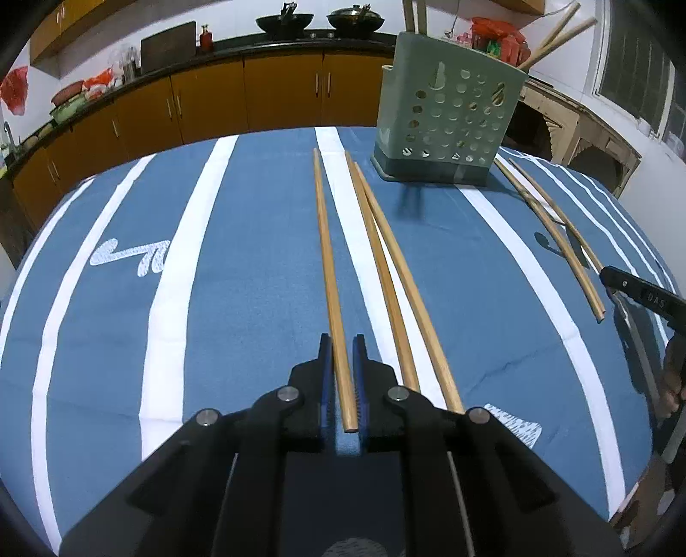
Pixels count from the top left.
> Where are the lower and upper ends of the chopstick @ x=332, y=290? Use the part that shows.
x=351, y=431 and x=314, y=148
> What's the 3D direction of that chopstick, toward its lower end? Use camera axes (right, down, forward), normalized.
[0.13, 0.75, -0.65]
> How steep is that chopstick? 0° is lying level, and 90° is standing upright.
3°
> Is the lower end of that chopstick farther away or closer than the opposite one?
closer
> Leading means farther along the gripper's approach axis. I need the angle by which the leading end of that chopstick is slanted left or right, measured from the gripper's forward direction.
left by 8°
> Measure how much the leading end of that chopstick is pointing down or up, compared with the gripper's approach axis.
up by 34°
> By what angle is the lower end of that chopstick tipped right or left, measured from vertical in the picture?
right by 7°
